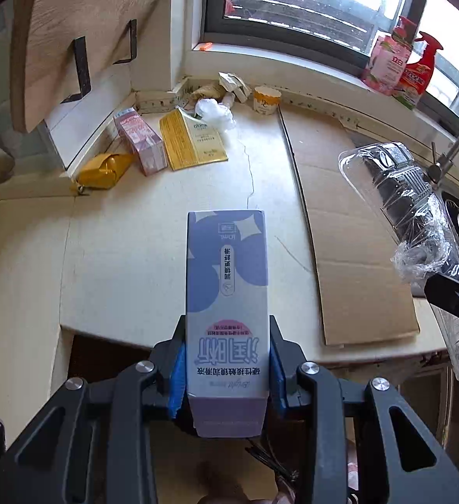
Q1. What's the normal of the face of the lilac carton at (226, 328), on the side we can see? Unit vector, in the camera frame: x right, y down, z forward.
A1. [-0.07, -0.32, -0.94]

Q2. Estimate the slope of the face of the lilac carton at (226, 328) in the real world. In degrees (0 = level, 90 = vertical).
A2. 14°

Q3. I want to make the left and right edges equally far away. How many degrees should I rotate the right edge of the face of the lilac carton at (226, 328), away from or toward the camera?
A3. Turn it away from the camera by 4°

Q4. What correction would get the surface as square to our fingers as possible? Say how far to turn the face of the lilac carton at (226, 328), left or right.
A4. Turn it right by 7°

